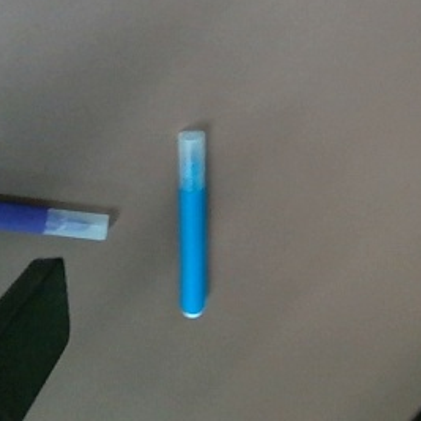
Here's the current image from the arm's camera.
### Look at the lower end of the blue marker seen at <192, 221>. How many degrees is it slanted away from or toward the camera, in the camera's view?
35 degrees away from the camera

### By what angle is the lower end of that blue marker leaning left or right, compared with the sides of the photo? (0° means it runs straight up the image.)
1 degree right

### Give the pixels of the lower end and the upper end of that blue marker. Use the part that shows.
<193, 317> and <191, 131>

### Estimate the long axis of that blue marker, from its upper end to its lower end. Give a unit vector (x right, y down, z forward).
x=0.01, y=0.83, z=0.55

